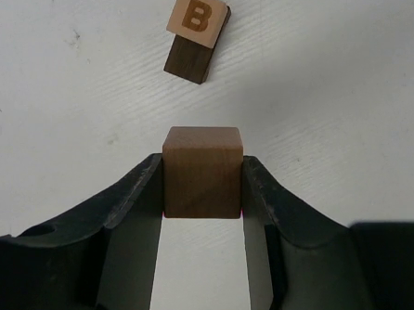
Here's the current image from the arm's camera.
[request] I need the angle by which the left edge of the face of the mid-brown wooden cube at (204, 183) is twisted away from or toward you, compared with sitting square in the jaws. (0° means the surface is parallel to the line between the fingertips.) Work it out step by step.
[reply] Normal (right, down, forward): [0.00, 0.34, -0.94]
Line between the fingertips: [1.00, 0.01, -0.03]
Result: 2 deg toward
